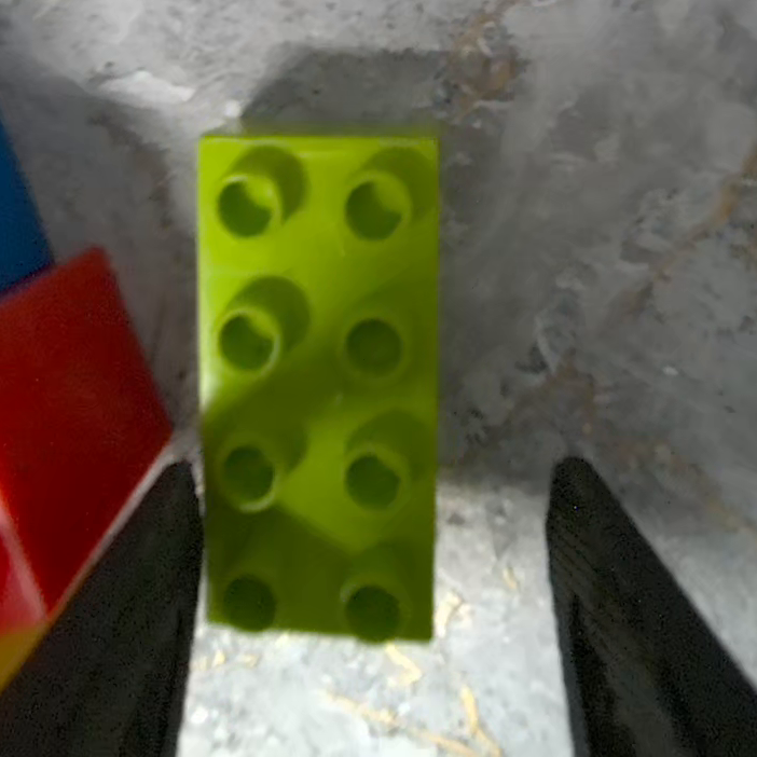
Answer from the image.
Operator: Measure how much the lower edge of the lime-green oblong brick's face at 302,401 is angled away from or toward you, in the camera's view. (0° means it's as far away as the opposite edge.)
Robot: away by 24°
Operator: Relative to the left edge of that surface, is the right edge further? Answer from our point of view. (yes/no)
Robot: no
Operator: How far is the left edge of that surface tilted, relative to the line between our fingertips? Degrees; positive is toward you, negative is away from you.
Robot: -4
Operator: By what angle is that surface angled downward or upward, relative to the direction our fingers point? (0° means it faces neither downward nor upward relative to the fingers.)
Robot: up by 24°
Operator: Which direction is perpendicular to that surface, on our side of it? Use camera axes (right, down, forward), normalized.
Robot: [-0.08, 0.38, -0.92]
